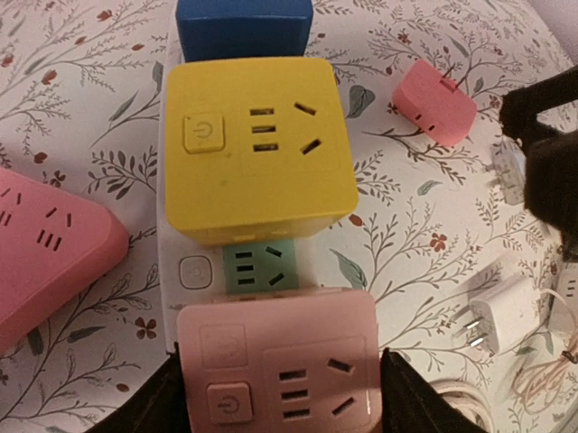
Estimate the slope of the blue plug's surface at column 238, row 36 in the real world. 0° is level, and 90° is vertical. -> 89°
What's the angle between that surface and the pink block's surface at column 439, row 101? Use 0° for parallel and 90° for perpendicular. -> 88°
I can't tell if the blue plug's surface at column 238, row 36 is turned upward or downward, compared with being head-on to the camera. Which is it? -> downward
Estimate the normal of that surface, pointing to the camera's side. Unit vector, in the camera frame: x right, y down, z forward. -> (0.08, 0.97, -0.22)
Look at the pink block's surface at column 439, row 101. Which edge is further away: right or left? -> the right edge
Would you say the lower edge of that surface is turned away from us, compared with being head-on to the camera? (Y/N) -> N
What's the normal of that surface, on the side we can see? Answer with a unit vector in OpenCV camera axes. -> (0.12, -0.20, -0.97)
